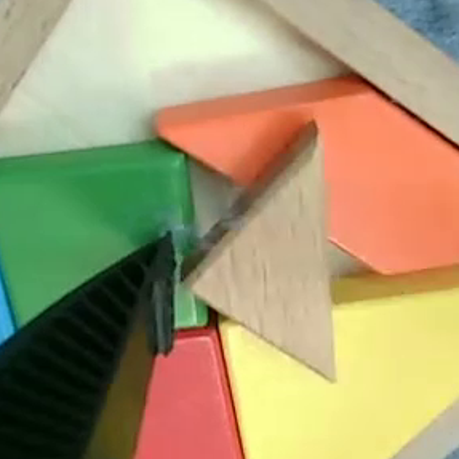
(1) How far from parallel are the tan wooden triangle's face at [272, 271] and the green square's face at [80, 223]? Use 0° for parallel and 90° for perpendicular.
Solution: 12 degrees
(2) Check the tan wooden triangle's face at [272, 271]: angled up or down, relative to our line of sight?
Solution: Down
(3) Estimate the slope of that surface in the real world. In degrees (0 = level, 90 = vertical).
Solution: 12 degrees
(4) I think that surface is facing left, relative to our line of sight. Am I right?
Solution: Nope
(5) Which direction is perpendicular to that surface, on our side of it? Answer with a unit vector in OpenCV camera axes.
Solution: [0.26, 0.50, -0.83]
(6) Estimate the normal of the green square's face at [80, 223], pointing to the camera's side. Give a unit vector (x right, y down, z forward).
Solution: [0.06, 0.52, -0.85]
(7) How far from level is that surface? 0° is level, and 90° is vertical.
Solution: 1 degree
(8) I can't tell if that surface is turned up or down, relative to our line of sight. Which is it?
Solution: Down
